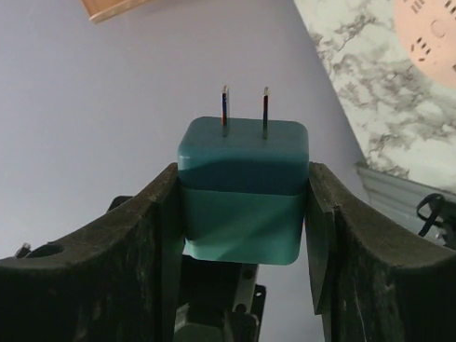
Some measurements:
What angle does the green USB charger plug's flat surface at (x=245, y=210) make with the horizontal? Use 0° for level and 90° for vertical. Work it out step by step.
Normal (right, down, forward): x=-0.13, y=0.53, z=-0.84
Up: x=-0.87, y=0.48, z=-0.08
Result: 64°

